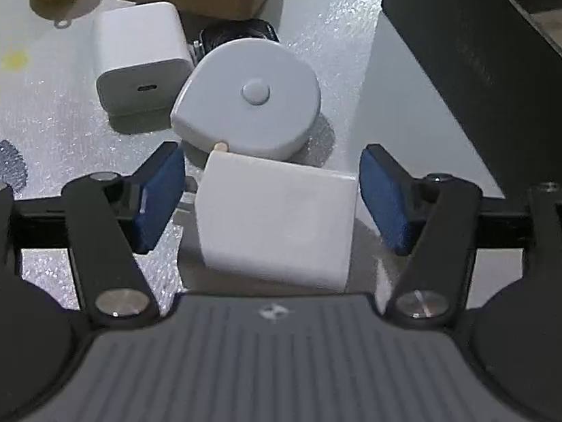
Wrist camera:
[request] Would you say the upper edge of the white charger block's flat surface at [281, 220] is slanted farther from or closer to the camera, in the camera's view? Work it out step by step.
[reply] Normal (right, down, forward): x=-0.05, y=-0.35, z=-0.93
Result: farther from the camera
